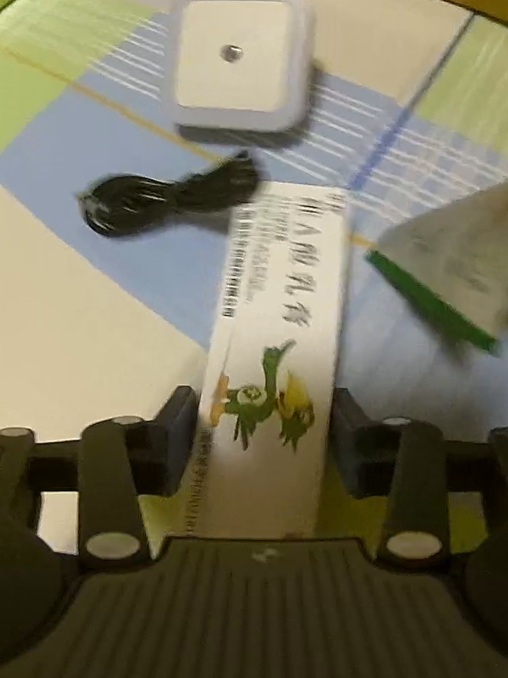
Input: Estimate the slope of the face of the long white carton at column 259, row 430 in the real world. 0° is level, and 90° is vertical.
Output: 5°
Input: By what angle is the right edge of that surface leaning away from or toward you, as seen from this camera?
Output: Toward by 5°
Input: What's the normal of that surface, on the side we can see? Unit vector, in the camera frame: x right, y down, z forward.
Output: x=-0.10, y=-0.26, z=-0.96
